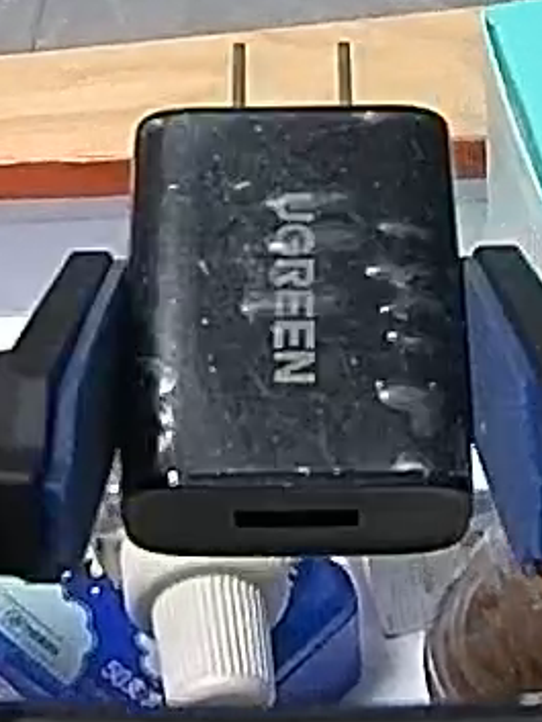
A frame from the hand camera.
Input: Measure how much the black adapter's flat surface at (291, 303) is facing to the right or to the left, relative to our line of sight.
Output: 0 degrees
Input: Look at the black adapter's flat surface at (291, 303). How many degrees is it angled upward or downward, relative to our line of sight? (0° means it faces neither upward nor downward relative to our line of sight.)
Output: up by 28 degrees
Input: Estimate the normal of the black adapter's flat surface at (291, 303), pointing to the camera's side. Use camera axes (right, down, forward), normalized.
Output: x=-0.01, y=-0.44, z=-0.90
